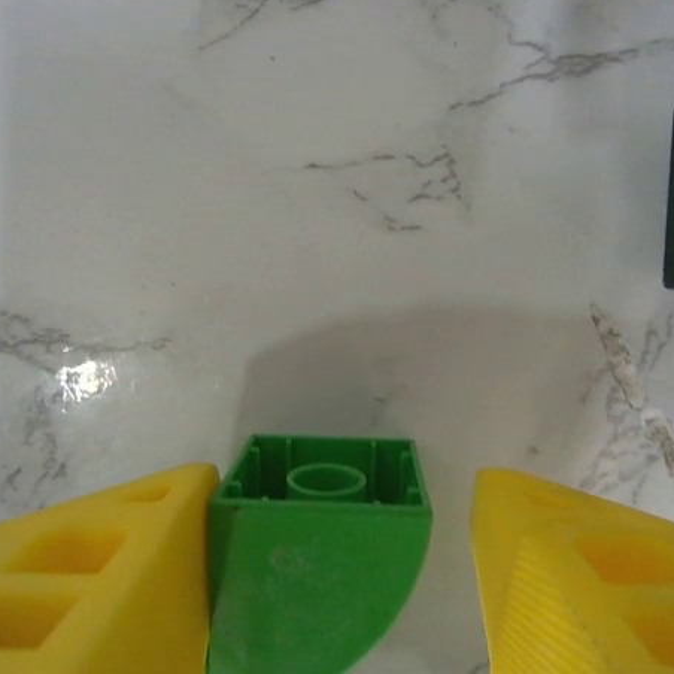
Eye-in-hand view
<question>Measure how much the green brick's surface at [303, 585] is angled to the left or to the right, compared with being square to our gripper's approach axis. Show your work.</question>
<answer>Normal (right, down, forward): (-0.09, 0.18, -0.98)
Fingers: (0.03, -0.53, 0.85)
Result: 4° to the left</answer>
